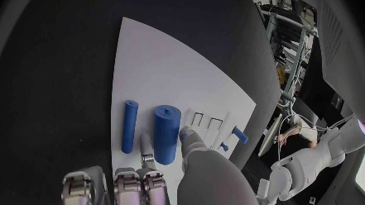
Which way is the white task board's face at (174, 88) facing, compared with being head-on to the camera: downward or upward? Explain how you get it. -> Normal (right, down, forward): x=0.56, y=0.33, z=-0.76
Result: Downward
